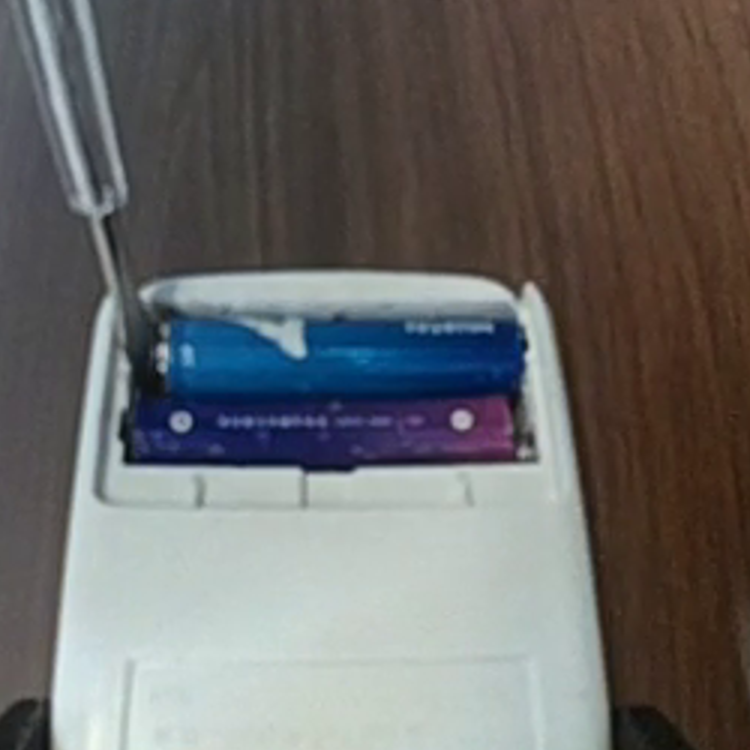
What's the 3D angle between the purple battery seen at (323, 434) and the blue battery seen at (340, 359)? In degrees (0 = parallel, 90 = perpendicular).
1 deg.
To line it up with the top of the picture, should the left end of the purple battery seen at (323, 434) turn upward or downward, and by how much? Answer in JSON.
{"turn": "up", "degrees": 1}
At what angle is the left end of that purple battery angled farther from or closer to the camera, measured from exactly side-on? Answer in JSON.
{"direction": "closer", "degrees": 2}
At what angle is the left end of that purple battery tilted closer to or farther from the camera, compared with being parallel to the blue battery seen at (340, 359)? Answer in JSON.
{"direction": "none", "degrees": 0}
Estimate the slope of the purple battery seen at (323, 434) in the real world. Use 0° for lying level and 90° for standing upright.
48 deg.
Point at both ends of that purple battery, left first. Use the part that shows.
(130, 434) and (516, 430)
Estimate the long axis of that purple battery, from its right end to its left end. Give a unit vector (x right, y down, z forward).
[-1.00, 0.01, -0.08]
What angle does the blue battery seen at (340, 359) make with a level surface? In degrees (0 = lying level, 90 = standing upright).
48 deg.
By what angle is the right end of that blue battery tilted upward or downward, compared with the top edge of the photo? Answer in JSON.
{"direction": "up", "degrees": 2}
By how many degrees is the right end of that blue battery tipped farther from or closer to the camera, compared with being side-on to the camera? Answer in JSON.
{"direction": "farther", "degrees": 3}
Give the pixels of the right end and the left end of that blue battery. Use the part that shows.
(523, 352) and (157, 363)
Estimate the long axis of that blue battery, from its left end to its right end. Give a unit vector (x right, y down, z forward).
[1.00, -0.03, 0.08]
